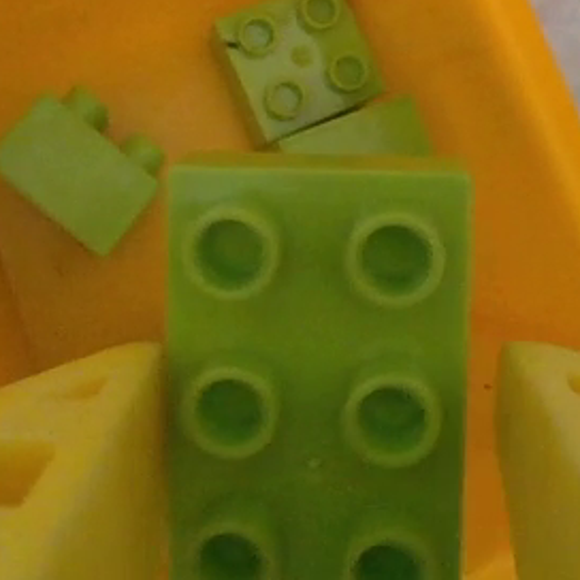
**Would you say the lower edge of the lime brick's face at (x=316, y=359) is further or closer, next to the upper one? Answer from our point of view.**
Further.

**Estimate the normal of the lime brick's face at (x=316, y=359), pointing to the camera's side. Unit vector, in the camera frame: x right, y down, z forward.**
[-0.02, 0.23, -0.97]

